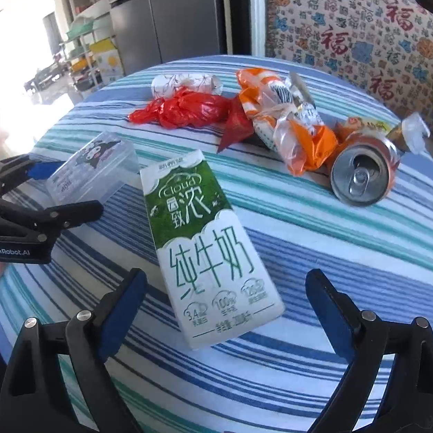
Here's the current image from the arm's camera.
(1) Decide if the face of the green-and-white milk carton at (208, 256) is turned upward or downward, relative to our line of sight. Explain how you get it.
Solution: Normal (right, down, forward): [-0.12, -0.48, -0.87]
Result: Upward
